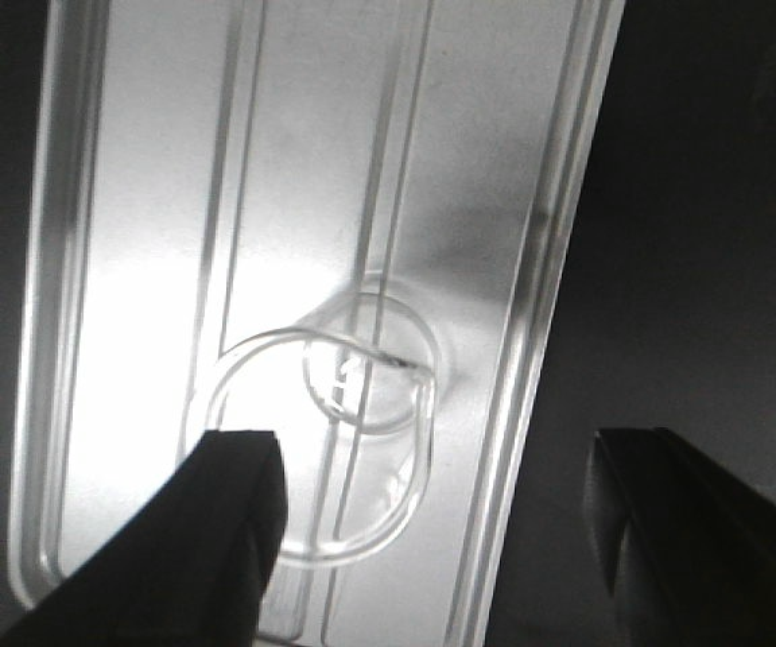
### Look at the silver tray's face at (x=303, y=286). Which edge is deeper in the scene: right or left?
left

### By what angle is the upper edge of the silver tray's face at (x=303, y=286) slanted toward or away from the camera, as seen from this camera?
6 degrees toward

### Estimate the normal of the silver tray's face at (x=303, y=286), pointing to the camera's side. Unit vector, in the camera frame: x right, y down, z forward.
(-0.19, 0.15, -0.97)

